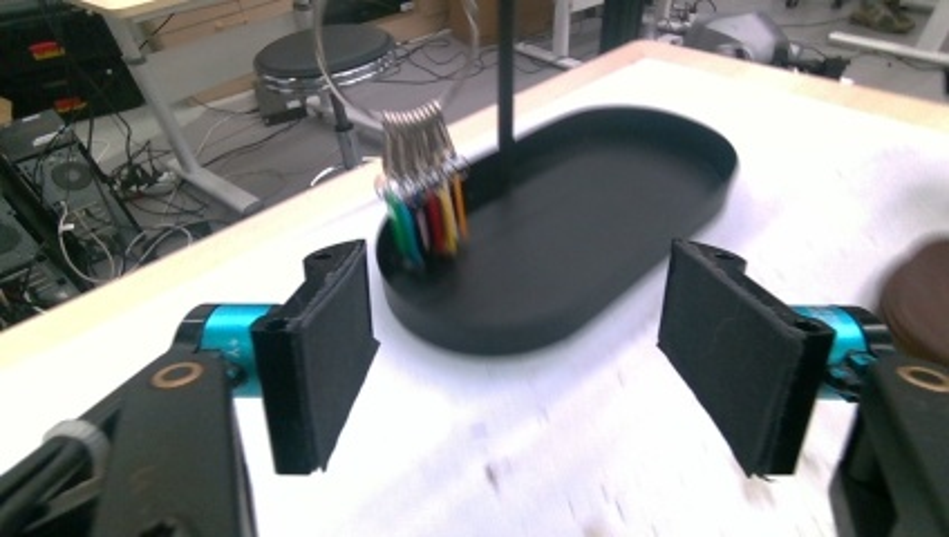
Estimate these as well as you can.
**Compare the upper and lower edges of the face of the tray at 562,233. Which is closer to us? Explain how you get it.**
Normal (right, down, forward): (-0.06, -0.73, -0.68)
Result: lower

